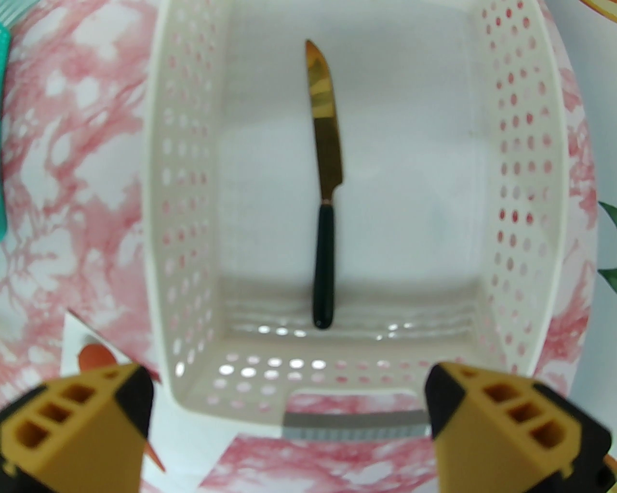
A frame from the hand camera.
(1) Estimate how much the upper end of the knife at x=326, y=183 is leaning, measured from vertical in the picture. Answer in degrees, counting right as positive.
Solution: -1
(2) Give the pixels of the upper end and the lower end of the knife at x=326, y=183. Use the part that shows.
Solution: x=321, y=39 and x=325, y=329
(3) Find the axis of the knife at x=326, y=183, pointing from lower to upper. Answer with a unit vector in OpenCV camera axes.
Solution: x=0.00, y=-0.99, z=-0.11
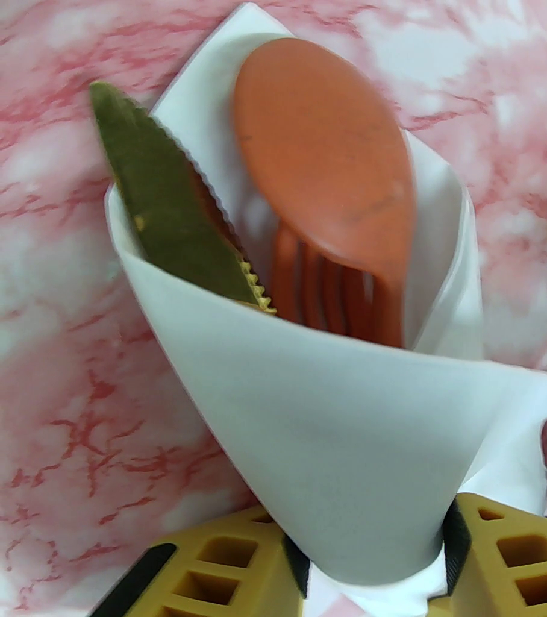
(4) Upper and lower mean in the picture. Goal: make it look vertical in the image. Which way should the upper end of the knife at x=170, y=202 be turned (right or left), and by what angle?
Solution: Turn it right by 35 degrees.
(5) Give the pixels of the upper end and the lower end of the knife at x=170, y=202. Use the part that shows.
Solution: x=94, y=82 and x=262, y=323
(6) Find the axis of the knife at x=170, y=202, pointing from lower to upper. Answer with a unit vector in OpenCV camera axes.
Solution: x=-0.63, y=-0.77, z=-0.04
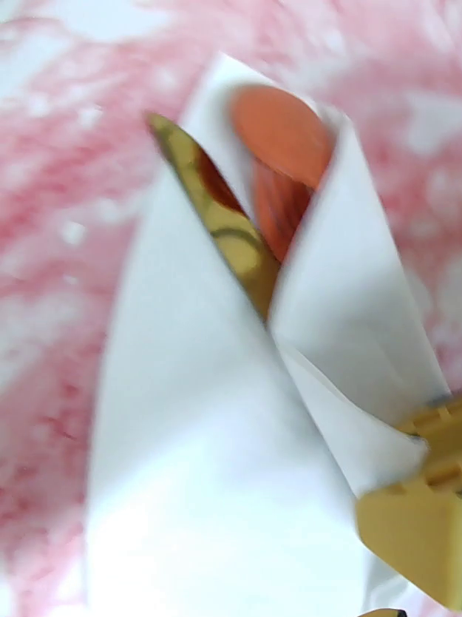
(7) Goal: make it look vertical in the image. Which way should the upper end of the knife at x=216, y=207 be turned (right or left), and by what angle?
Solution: Turn it right by 31 degrees.
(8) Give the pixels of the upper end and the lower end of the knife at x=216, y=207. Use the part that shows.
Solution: x=158, y=106 and x=282, y=310
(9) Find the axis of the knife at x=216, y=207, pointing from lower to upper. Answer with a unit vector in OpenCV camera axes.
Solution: x=-0.58, y=-0.80, z=-0.16
